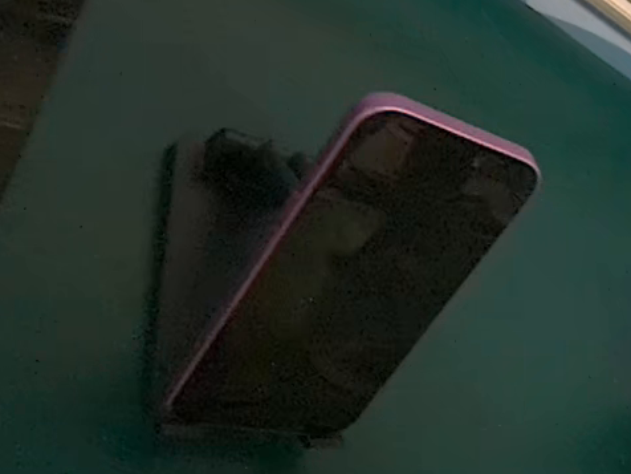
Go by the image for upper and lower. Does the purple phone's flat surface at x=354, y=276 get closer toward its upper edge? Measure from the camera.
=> Yes
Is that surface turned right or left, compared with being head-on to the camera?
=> Right
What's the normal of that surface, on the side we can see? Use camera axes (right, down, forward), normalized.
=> [0.12, 0.70, -0.71]
